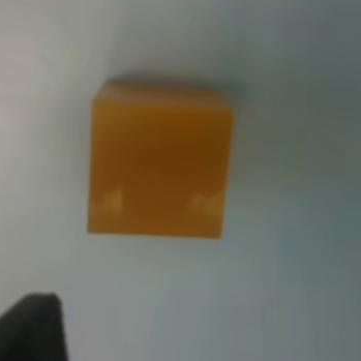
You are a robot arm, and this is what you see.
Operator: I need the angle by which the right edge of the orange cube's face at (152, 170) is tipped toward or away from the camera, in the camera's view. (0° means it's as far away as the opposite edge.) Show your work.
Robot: Normal (right, down, forward): x=0.03, y=0.25, z=-0.97
Result: 0 deg
